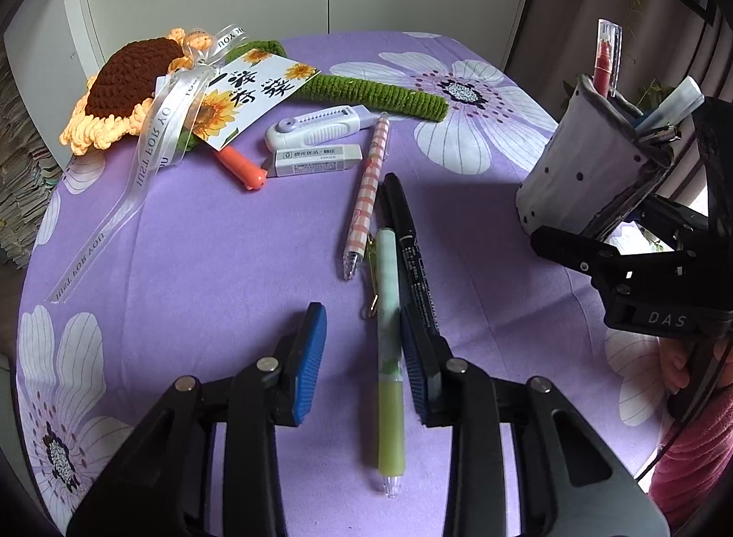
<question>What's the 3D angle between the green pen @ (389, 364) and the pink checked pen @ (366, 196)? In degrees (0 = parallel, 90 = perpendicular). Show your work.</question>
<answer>Ends: upper (383, 228); lower (392, 497)
Axis, lower to upper (right, down, forward): x=-0.01, y=-0.91, z=0.42
Other ends: upper (386, 113); lower (347, 280)
Other axis, lower to upper: x=0.17, y=-0.89, z=0.42
Result: 11°</answer>
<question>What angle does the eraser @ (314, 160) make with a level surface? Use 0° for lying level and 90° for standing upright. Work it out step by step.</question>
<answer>Ends: left (267, 166); right (362, 156)
Axis, right to left (right, down, forward): x=-0.98, y=0.14, z=-0.14
Up: x=0.05, y=-0.44, z=-0.90
Result: 1°</answer>
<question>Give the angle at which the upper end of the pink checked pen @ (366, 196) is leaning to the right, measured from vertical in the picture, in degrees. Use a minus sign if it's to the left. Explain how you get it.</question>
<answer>Ends: upper (386, 113); lower (347, 280)
Result: 13</answer>
